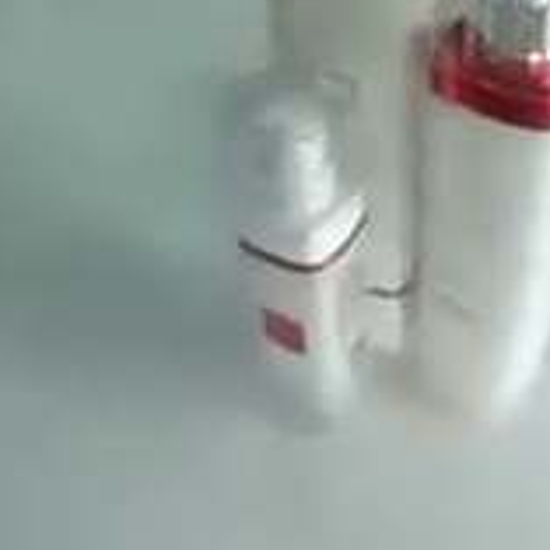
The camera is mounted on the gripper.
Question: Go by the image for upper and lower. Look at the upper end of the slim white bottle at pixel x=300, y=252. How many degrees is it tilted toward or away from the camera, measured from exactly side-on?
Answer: toward the camera by 44 degrees

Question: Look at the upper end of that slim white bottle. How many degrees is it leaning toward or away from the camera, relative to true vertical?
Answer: away from the camera by 5 degrees

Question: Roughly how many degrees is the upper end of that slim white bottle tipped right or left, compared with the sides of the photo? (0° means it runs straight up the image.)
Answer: left by 6 degrees

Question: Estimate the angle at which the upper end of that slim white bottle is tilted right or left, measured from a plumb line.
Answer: right by 1 degree

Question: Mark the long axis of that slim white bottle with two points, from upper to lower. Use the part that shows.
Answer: x=281, y=78 and x=316, y=426

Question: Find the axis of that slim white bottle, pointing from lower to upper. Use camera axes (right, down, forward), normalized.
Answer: (-0.10, -0.73, -0.67)

